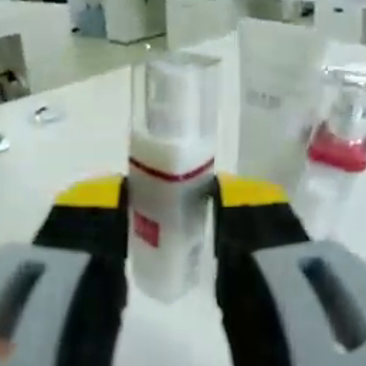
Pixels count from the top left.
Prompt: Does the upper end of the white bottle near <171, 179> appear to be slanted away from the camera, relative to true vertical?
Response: yep

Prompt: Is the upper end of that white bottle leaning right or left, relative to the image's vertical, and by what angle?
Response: right by 5 deg

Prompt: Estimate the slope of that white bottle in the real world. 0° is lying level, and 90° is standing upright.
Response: 78 deg

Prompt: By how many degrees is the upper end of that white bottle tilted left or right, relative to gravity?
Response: right by 7 deg

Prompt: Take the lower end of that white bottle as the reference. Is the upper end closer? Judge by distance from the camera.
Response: yep

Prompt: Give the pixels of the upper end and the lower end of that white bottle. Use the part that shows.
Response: <181, 54> and <160, 301>

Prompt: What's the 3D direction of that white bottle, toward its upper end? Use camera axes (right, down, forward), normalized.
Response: (0.08, -0.86, -0.50)

